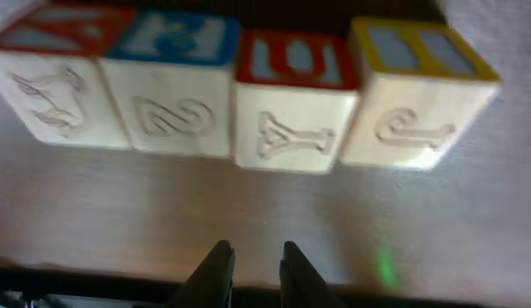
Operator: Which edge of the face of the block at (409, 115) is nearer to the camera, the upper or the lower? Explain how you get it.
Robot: Normal (right, down, forward): x=-0.02, y=0.74, z=-0.68
Result: the upper edge
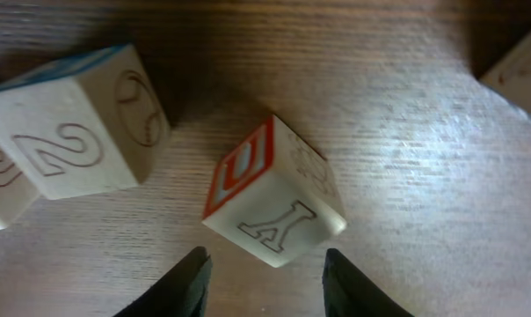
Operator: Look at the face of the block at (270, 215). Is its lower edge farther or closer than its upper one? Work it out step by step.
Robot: Normal (right, down, forward): x=-0.05, y=0.53, z=-0.85
Result: farther
